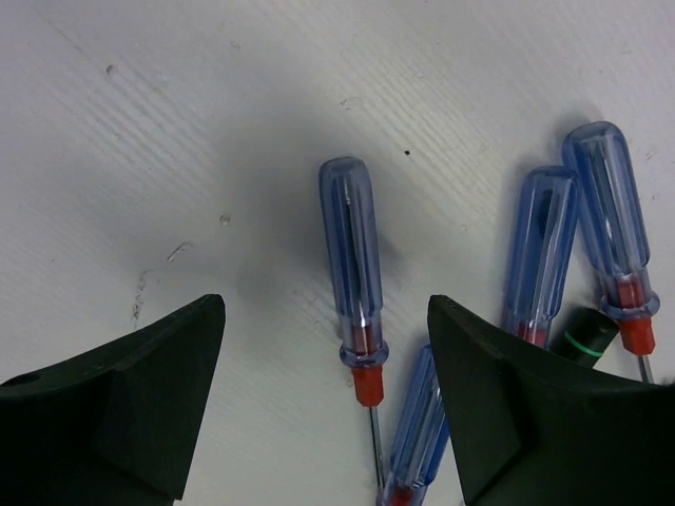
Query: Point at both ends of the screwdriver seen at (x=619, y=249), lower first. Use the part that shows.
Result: (x=646, y=382) and (x=593, y=123)
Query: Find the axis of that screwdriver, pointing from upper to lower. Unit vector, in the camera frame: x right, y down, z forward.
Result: [0.42, 0.84, 0.34]
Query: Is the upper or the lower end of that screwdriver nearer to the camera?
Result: Upper
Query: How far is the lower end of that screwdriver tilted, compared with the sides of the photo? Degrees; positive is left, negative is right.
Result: -12
